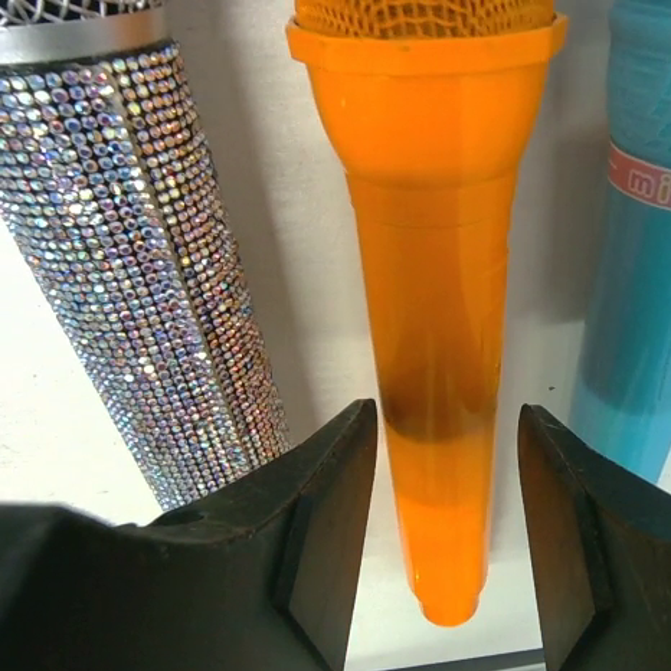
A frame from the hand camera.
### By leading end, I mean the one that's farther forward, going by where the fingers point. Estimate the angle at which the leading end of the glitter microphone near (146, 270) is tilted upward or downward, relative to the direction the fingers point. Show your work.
Ends: upper (50, 0); lower (223, 488)
Axis, lower to upper (right, down, forward): (-0.13, -0.83, -0.54)
Fingers: (0.14, -0.75, 0.64)
Result: 75° up

